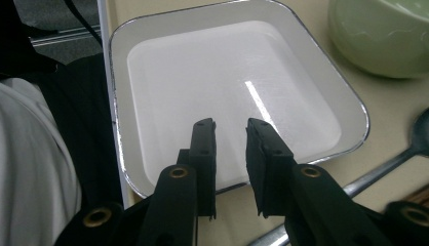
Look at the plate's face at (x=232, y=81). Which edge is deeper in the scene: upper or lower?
Upper.
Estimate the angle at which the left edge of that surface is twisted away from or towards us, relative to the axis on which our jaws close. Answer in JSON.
{"direction": "none", "degrees": 0}
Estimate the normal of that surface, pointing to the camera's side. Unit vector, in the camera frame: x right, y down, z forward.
x=0.02, y=-0.48, z=-0.88
